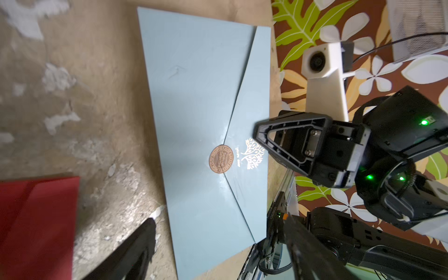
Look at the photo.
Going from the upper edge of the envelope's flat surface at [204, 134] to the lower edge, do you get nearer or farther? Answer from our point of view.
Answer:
Farther.
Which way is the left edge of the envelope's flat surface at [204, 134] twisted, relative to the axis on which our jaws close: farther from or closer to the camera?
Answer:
Closer.
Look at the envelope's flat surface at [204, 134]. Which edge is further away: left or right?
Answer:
Right.
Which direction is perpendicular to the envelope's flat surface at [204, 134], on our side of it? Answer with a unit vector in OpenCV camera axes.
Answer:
(0.47, 0.21, -0.86)
